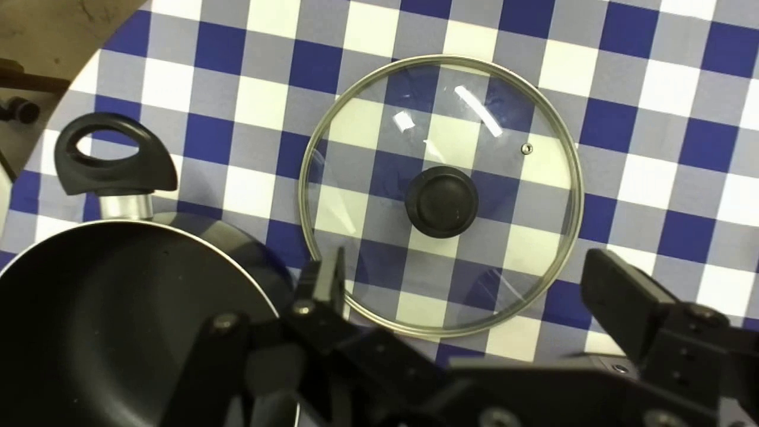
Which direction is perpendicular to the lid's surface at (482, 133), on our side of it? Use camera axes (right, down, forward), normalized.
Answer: (-0.06, 0.08, -1.00)
